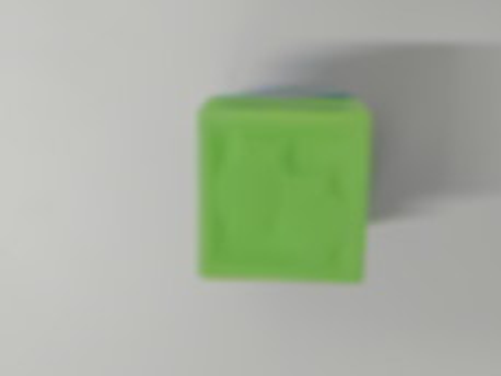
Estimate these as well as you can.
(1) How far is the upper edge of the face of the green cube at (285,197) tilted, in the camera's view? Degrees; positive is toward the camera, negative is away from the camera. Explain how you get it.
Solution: Normal (right, down, forward): [0.02, 0.13, -0.99]
Result: 8
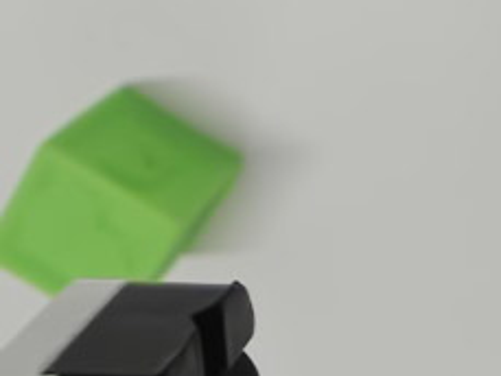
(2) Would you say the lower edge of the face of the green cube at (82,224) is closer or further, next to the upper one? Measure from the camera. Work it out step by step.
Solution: Normal (right, down, forward): [-0.38, 0.46, -0.80]
Result: further
